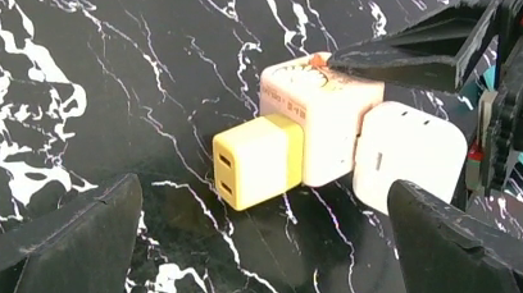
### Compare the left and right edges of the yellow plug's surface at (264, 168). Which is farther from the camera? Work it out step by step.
Normal (right, down, forward): x=0.52, y=0.43, z=-0.74
Result: the right edge

